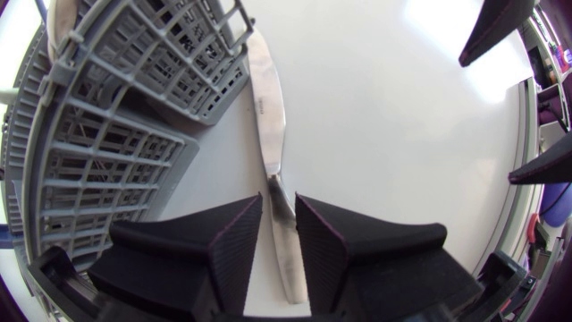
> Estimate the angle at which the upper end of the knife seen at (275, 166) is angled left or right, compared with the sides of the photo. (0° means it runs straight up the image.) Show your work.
Ends: upper (257, 28); lower (295, 303)
Result: Left by 8 degrees.
